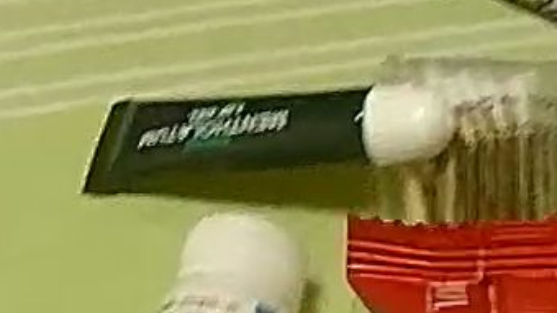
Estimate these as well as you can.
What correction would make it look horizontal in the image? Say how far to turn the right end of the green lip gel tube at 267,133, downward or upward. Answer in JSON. {"turn": "down", "degrees": 4}
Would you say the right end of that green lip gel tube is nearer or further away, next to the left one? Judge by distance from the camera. nearer
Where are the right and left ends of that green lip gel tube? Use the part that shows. 454,118 and 80,148
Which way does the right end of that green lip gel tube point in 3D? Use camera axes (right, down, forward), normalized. x=0.87, y=-0.06, z=-0.49
